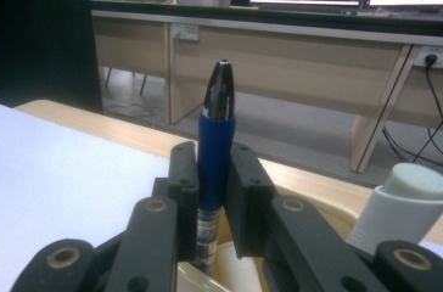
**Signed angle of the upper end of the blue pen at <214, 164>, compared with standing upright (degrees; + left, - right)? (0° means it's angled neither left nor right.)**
0

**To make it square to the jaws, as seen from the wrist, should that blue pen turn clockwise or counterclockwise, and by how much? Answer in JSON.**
{"turn": "counterclockwise", "degrees": 2}

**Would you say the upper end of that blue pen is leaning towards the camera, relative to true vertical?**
no

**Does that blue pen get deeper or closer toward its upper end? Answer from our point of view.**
closer

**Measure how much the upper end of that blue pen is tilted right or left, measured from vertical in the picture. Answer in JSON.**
{"direction": "right", "degrees": 5}

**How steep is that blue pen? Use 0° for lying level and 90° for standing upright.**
80 degrees

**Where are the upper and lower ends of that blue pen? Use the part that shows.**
<224, 60> and <203, 273>

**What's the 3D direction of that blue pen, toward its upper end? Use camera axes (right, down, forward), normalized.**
(0.09, -0.93, -0.36)

